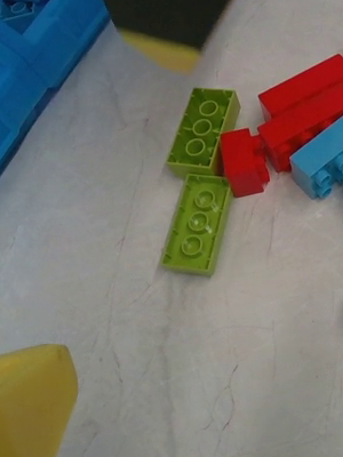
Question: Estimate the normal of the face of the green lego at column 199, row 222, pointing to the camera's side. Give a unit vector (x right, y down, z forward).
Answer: (-0.32, -0.38, -0.87)

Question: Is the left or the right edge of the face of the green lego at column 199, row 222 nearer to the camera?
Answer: The right edge

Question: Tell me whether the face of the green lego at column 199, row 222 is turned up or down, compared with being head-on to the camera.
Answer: Up

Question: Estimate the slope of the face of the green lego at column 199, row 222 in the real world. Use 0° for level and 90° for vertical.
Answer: 2°

